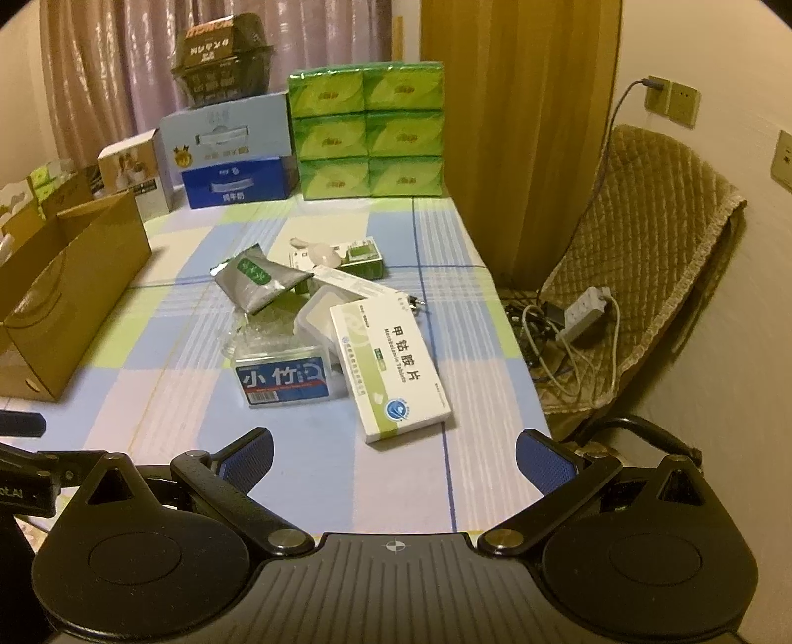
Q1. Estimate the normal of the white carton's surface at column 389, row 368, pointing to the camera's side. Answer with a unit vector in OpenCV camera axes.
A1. x=0.13, y=-0.51, z=-0.85

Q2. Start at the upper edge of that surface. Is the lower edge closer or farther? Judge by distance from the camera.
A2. closer

